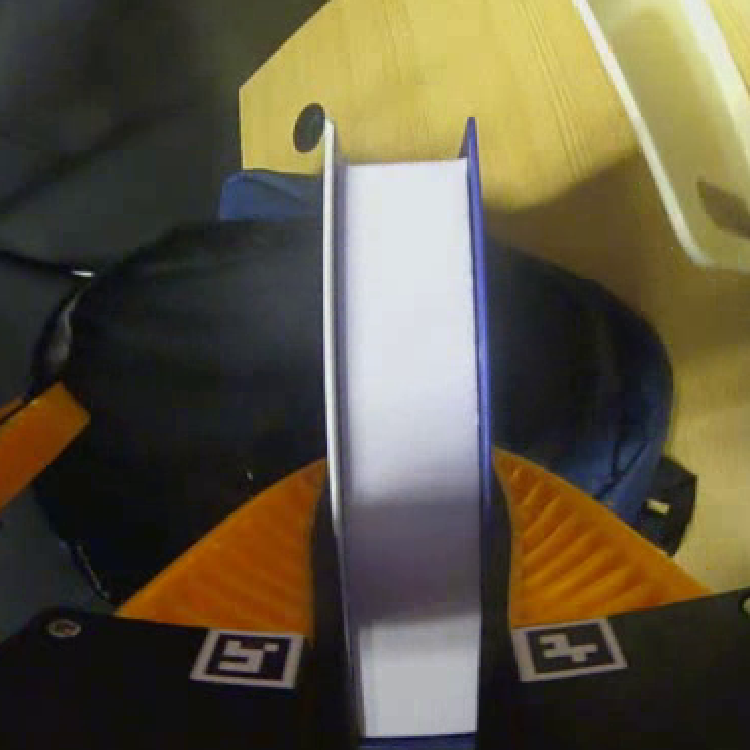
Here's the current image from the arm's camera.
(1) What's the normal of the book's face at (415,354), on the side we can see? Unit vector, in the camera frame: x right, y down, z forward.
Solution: x=-0.03, y=-0.02, z=-1.00
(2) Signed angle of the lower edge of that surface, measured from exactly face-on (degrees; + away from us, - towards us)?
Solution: -3
